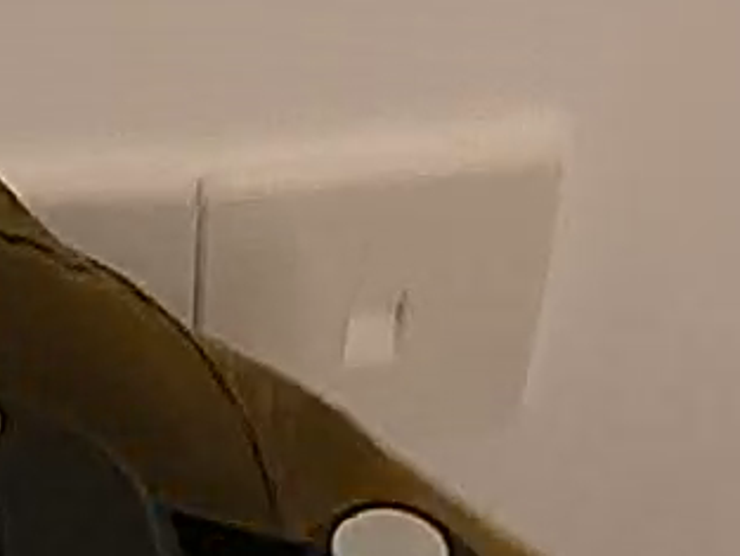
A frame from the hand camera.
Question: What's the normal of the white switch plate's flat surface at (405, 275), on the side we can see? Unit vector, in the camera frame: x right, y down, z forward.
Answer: x=0.22, y=0.57, z=-0.79

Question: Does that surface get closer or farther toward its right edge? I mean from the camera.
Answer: farther

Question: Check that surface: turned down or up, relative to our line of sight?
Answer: down

